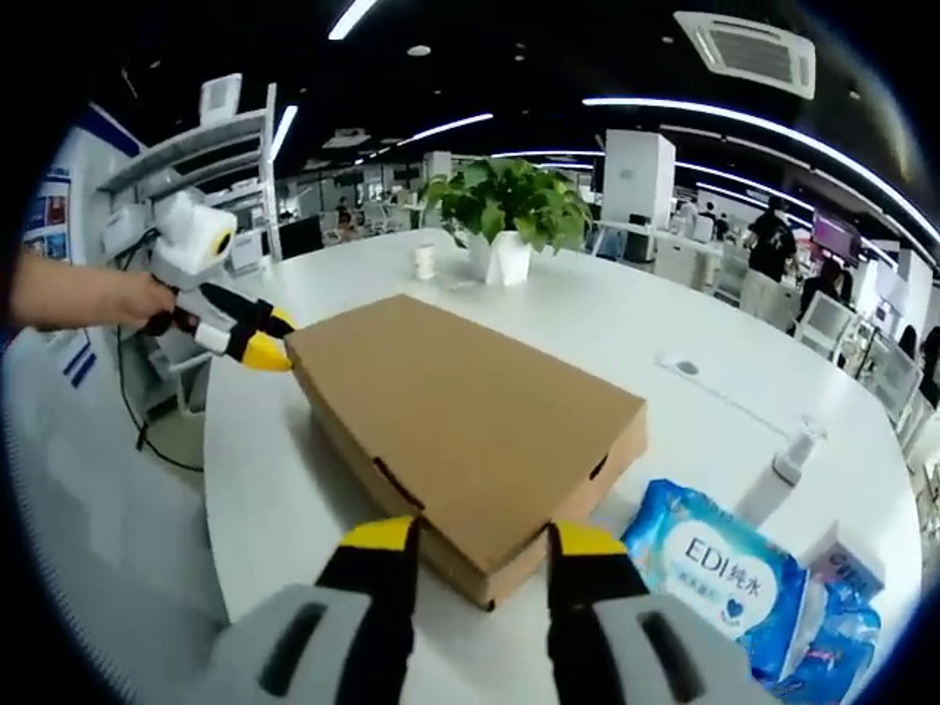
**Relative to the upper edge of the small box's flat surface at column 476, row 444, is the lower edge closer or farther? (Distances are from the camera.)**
closer

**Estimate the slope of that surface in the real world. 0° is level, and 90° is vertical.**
2 degrees

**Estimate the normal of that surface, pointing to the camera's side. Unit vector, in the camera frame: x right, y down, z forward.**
[-0.04, -0.85, -0.52]

